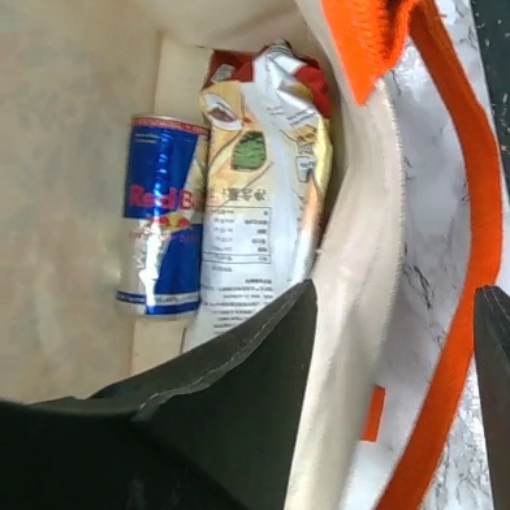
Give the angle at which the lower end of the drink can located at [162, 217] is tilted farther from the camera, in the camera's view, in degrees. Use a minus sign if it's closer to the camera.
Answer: 1
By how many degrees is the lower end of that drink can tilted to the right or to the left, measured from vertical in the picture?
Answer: Left by 3 deg.
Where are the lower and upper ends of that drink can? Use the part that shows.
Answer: [158, 318] and [167, 116]
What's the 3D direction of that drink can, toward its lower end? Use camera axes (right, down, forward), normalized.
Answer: x=-0.04, y=1.00, z=0.08
